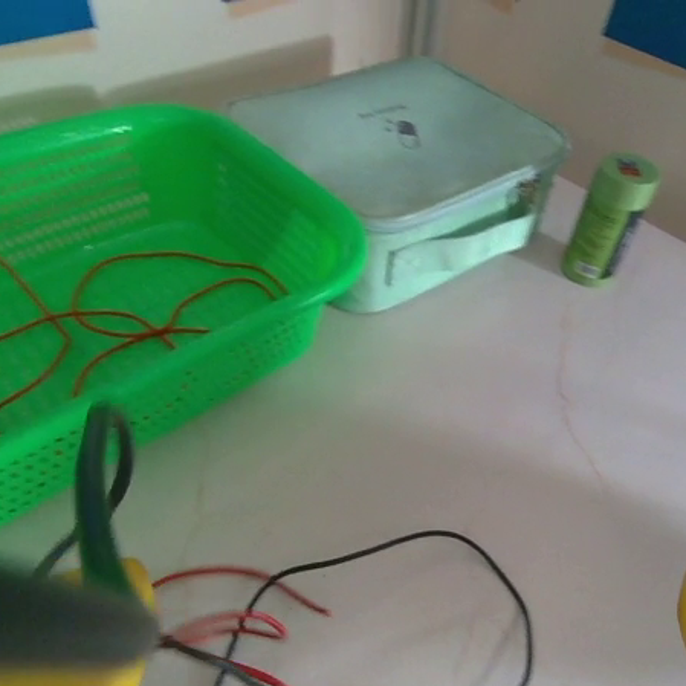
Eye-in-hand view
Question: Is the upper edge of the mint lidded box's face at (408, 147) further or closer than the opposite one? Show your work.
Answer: Normal (right, down, forward): (0.04, -0.68, -0.74)
Result: Further.

